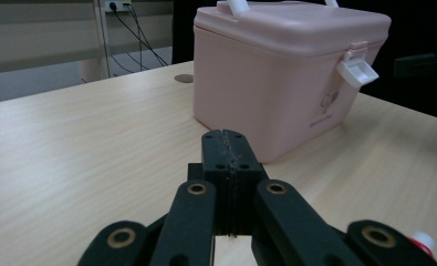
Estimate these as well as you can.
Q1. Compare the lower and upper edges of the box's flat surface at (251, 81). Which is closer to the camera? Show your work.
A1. Normal (right, down, forward): (-0.70, 0.35, -0.62)
Result: Upper

